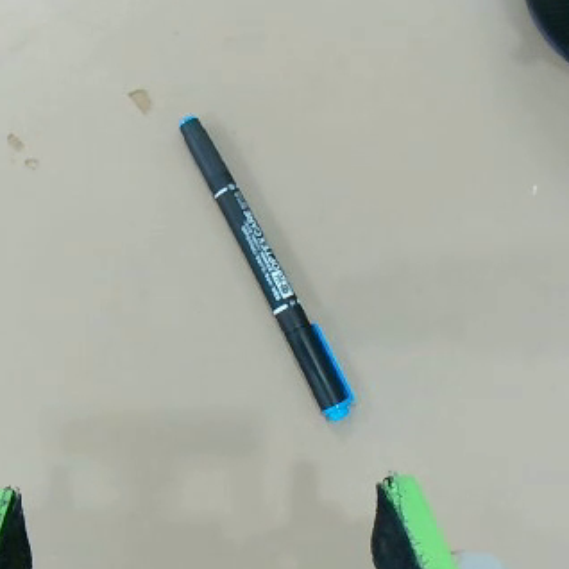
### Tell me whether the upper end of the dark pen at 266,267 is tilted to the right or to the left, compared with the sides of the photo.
to the left

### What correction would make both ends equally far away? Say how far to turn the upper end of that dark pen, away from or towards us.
turn it towards us by 11°

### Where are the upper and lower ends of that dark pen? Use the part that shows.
184,119 and 344,417

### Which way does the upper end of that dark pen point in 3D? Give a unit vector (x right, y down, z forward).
(-0.47, -0.87, 0.14)

